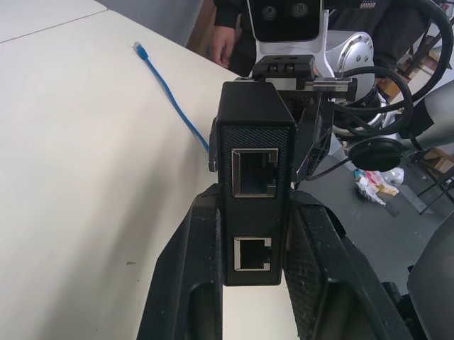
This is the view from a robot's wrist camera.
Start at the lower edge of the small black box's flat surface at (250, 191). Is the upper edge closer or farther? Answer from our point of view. closer
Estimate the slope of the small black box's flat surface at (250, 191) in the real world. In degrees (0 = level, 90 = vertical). 71 degrees
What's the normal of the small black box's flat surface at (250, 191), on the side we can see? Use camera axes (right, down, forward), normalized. x=-0.07, y=0.27, z=-0.96
